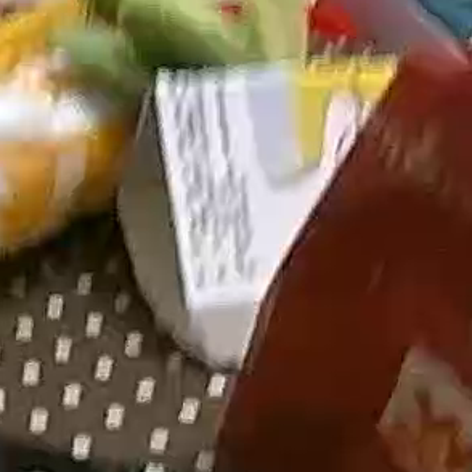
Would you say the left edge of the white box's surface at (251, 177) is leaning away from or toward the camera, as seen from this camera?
Toward
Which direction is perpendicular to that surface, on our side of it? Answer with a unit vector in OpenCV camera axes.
[0.40, 0.05, -0.92]
